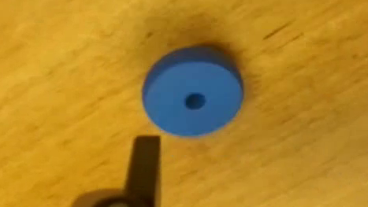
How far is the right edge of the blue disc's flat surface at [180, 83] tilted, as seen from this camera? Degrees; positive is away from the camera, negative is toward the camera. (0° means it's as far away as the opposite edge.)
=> 0
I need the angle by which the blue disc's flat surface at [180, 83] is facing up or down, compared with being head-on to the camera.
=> Down by 28°
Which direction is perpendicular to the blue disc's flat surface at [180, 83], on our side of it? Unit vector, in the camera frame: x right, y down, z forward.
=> x=0.00, y=0.50, z=-0.87
